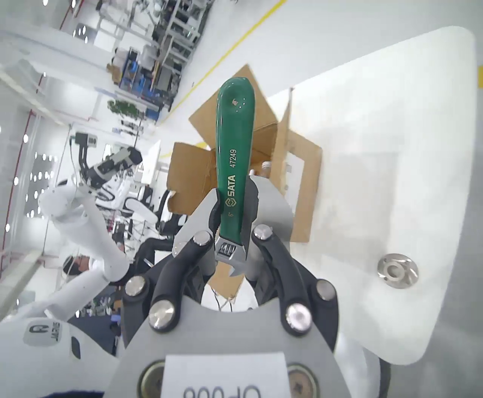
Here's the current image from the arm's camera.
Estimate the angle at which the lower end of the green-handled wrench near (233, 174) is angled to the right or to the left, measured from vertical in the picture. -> 4 degrees left.
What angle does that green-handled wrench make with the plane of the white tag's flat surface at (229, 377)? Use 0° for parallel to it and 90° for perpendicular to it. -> 86 degrees.
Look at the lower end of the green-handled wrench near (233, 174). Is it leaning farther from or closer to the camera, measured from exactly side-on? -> Farther.
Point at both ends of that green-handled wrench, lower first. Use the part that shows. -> (227, 264) and (239, 77)
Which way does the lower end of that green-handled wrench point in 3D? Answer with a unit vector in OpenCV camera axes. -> [-0.08, 0.86, 0.50]
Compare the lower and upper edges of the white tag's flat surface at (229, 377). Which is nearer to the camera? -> Lower.
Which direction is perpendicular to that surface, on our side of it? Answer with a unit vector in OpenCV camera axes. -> [0.03, -0.83, -0.55]
